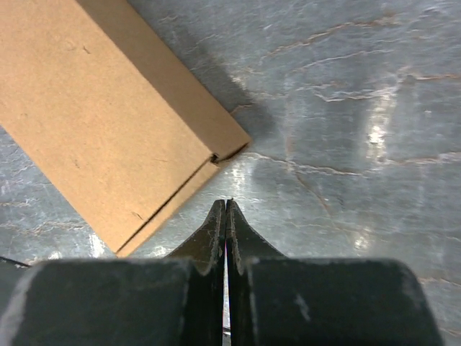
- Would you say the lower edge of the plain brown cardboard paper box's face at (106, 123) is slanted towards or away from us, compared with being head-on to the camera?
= away
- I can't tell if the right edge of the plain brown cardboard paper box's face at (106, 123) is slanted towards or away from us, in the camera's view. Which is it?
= towards
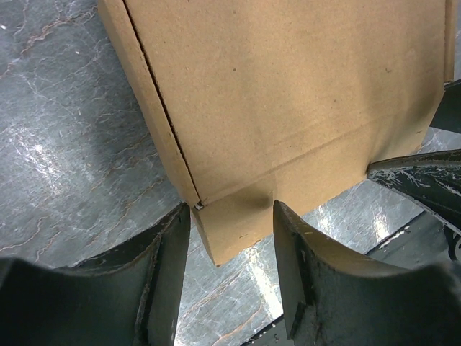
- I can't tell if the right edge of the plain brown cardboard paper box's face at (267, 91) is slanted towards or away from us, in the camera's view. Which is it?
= away
